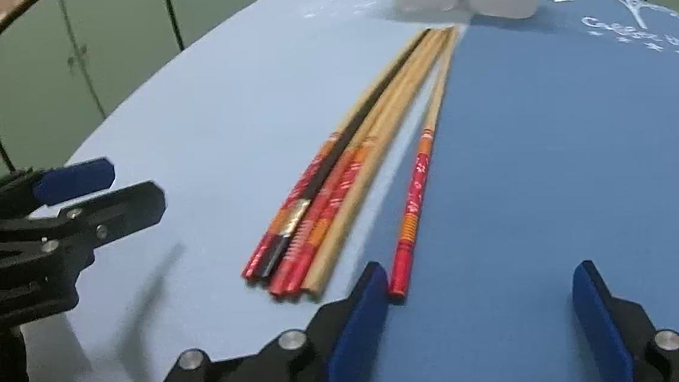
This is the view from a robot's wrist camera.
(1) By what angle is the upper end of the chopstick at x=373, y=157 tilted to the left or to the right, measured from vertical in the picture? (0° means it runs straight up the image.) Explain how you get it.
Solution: Ends: upper x=447, y=25; lower x=310, y=295
Result: 27 degrees to the right
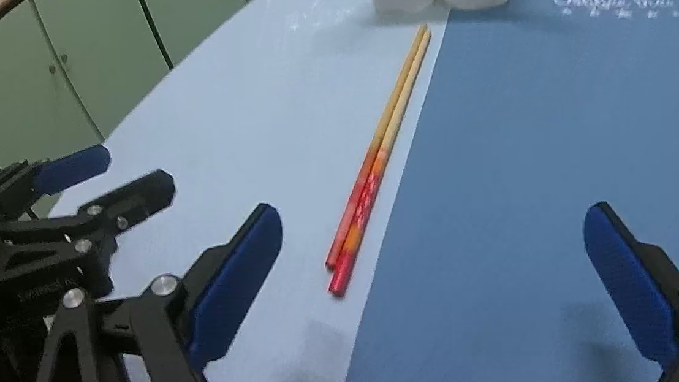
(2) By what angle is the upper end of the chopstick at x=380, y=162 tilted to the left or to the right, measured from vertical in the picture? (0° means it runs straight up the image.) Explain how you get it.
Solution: Ends: upper x=429, y=29; lower x=334, y=295
Result: 20 degrees to the right
